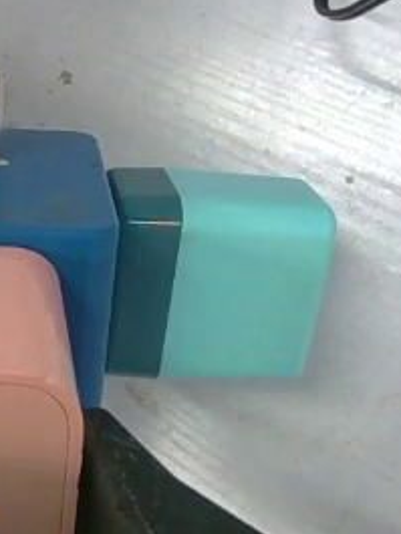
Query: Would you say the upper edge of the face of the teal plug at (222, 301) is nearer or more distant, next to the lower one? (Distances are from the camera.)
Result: nearer
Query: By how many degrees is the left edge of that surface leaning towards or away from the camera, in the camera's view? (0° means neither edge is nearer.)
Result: 17° towards
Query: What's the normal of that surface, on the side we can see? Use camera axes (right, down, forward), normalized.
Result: (0.25, 0.40, -0.88)
